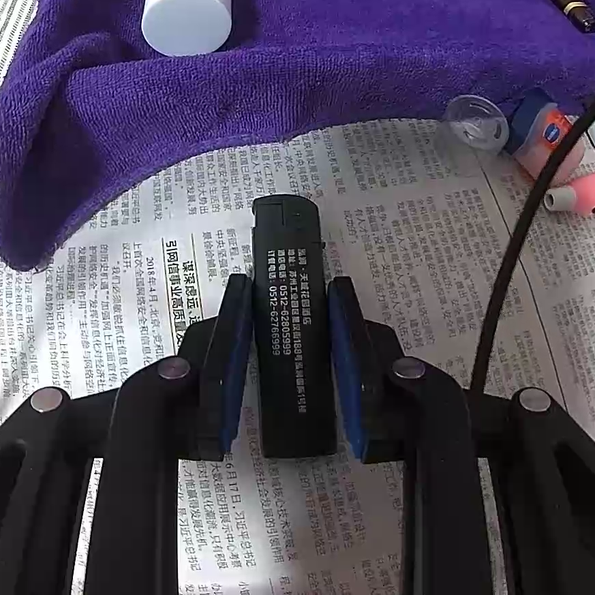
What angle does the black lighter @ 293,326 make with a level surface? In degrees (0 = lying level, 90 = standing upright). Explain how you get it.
Ends: lower 302,457; upper 284,194
Axis, upper to lower (right, down, forward): [0.07, 0.97, -0.22]
Up: [0.08, -0.24, -0.97]
Result: 1 degree
